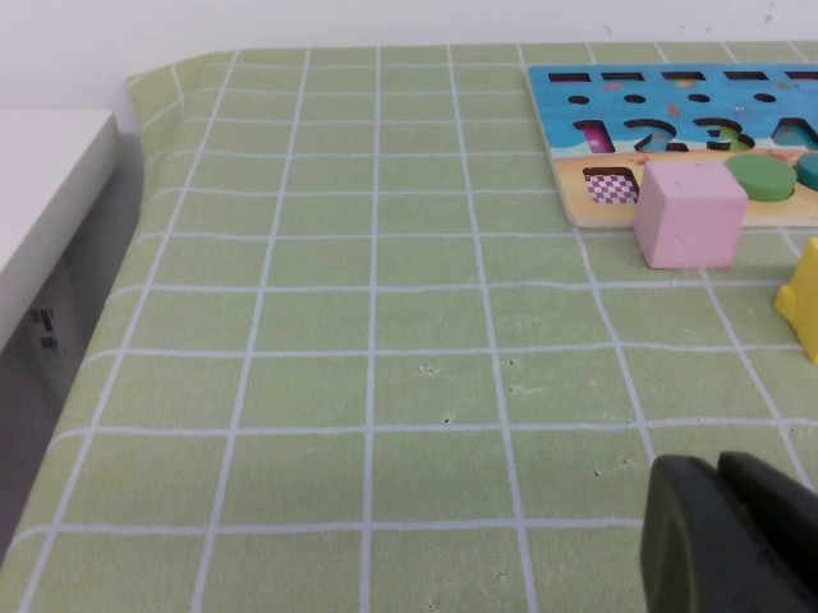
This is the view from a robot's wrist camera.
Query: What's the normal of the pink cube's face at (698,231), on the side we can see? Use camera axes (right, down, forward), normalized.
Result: (0.02, 0.58, -0.81)
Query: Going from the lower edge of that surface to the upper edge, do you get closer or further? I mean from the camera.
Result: Closer
